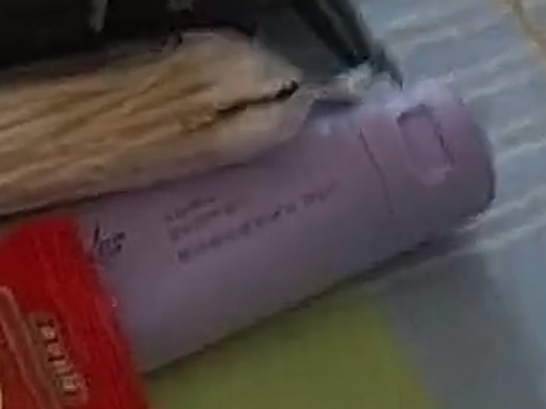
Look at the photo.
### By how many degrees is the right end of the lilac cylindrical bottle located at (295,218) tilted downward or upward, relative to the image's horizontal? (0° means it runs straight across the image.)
up by 26 deg

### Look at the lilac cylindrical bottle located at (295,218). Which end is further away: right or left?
right

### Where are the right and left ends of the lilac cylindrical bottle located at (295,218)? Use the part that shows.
(480,127) and (108,305)

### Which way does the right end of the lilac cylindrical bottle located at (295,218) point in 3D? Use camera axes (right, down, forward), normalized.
(0.89, -0.42, 0.19)

